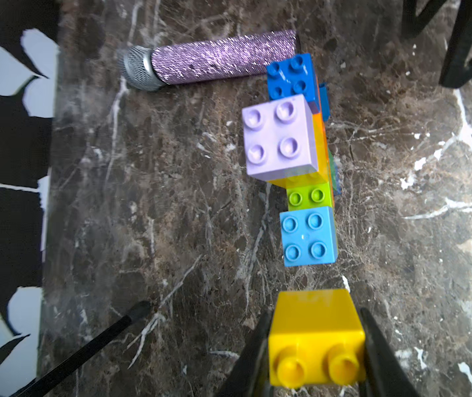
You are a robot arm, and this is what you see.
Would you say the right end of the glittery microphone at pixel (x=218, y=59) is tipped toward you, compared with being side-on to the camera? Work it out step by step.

Ends: right (x=298, y=45); left (x=123, y=75)
Axis, left to right (right, down, forward): (0.86, -0.02, -0.50)
Result: yes

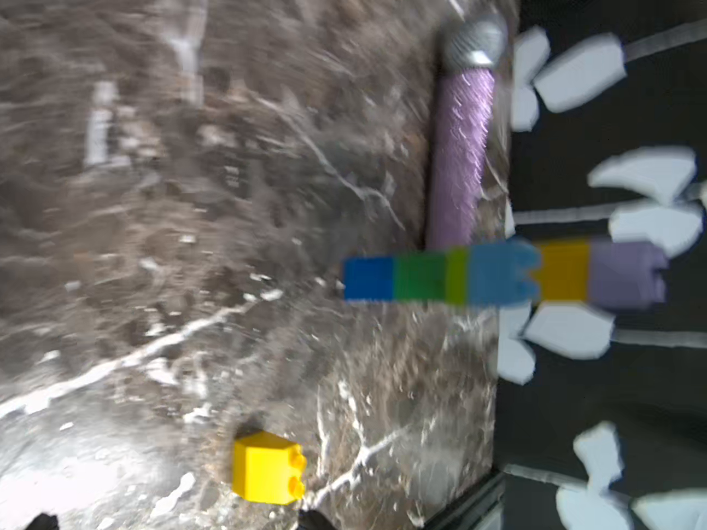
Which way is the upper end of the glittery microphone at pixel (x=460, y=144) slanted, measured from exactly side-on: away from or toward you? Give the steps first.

Ends: upper (x=474, y=19); lower (x=449, y=249)
Axis, lower to upper (right, down, forward): (0.07, -0.99, 0.12)
Result: away

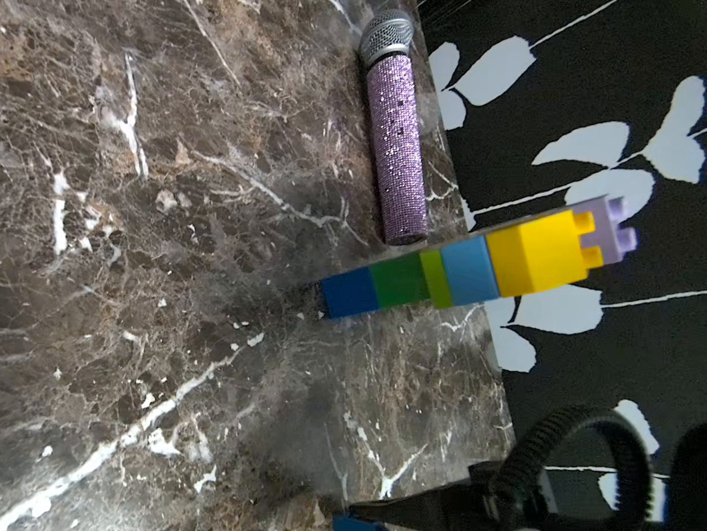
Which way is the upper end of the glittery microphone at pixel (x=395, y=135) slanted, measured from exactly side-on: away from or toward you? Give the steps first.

Ends: upper (x=381, y=12); lower (x=408, y=243)
Axis, lower to upper (right, down, forward): (-0.12, -0.97, 0.23)
Result: away

